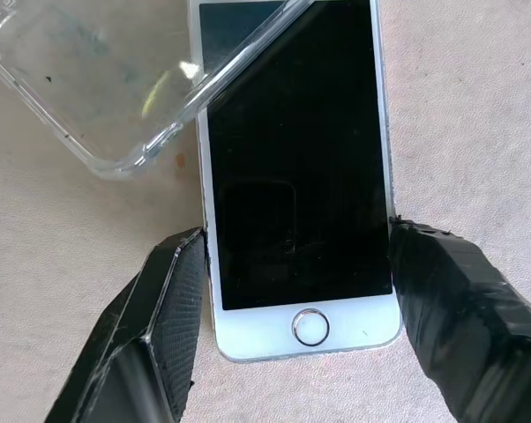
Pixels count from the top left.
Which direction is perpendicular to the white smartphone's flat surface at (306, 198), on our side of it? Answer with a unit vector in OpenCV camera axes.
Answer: (0.03, -0.01, -1.00)
